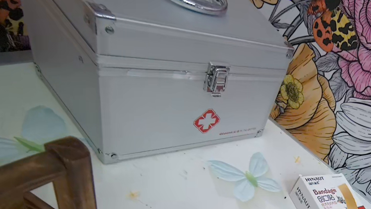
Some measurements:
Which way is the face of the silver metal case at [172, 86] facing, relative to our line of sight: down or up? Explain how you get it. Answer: Normal (right, down, forward): x=0.45, y=0.58, z=-0.68
Result: down
